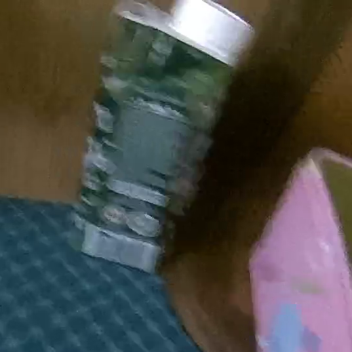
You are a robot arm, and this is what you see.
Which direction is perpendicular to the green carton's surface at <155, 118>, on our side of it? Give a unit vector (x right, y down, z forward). x=-0.05, y=0.42, z=-0.91
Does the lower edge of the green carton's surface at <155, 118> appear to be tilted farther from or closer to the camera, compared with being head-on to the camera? Farther from the camera
